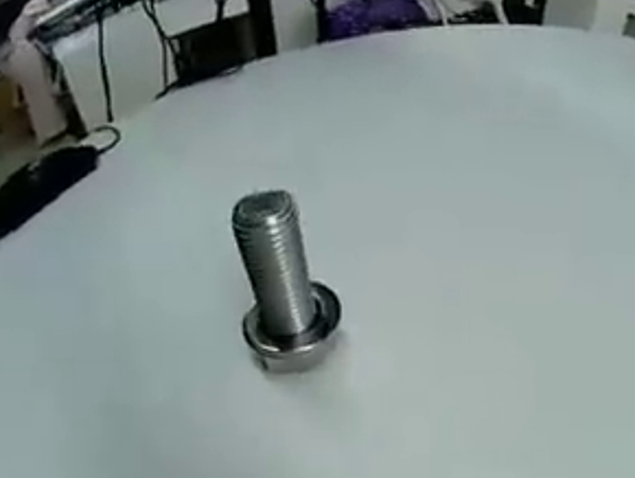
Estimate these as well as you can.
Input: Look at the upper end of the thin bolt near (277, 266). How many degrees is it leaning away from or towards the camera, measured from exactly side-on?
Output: Towards the camera by 39 deg.
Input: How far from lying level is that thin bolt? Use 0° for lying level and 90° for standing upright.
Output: 87 deg.
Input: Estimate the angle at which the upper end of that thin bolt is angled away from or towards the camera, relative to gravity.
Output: Away from the camera by 2 deg.
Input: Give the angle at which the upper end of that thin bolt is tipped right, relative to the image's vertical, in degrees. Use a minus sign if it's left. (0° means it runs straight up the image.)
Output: -12
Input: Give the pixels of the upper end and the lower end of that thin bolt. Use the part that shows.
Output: (262, 192) and (294, 341)
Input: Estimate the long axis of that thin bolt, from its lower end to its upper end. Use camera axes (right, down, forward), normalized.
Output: [-0.11, -0.81, -0.58]
